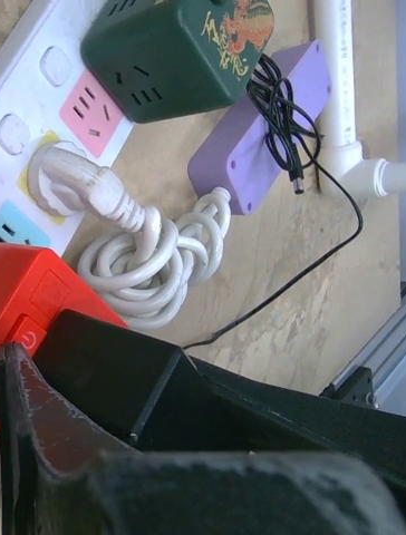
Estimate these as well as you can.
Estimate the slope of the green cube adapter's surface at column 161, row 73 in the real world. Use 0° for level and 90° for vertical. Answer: 89 degrees
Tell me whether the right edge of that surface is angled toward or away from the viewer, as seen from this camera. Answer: Toward
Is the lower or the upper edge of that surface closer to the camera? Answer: Upper
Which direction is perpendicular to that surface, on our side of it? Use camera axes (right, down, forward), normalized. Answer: x=-0.36, y=0.81, z=-0.47
